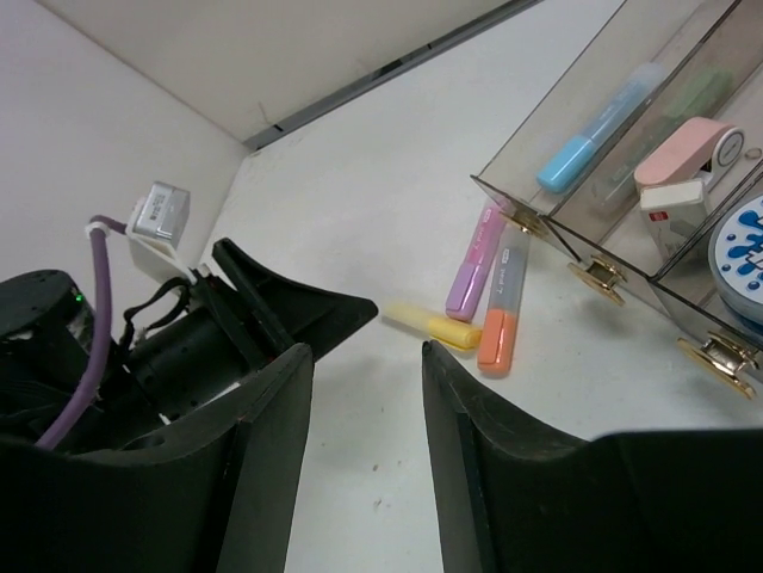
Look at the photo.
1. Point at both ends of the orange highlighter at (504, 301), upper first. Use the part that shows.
(515, 226) and (493, 375)
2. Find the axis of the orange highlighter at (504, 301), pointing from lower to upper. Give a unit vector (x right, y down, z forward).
[0.25, -0.86, 0.45]
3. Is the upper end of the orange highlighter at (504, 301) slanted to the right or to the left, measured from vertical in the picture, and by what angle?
8° right
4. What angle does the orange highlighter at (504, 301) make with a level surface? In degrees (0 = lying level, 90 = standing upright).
4°
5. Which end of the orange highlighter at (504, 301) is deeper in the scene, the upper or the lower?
upper
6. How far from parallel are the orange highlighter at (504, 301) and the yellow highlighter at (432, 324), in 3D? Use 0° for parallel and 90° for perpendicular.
67°
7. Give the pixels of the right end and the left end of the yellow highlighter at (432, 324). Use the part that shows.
(478, 343) and (386, 305)
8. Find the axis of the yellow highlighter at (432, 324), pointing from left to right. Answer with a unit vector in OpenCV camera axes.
[0.57, 0.21, -0.80]
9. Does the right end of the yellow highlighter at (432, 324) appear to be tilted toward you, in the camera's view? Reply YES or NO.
YES
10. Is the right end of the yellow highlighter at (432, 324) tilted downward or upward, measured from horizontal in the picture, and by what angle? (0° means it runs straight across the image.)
23° down
